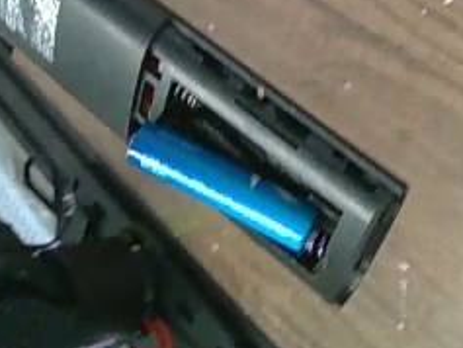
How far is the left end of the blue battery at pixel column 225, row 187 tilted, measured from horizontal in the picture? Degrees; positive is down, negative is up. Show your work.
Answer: Ends: left column 132, row 136; right column 319, row 237
Result: -28
